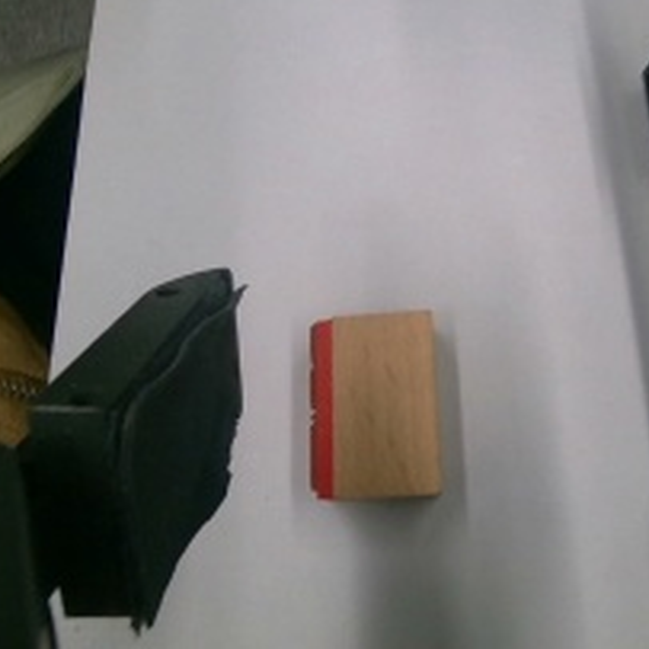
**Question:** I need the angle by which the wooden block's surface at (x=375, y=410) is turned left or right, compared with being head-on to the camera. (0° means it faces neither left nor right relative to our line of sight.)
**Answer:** 5 deg left

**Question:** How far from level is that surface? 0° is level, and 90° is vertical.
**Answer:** 1 deg

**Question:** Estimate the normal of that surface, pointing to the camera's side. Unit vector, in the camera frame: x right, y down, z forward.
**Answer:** x=-0.16, y=-0.23, z=-0.96

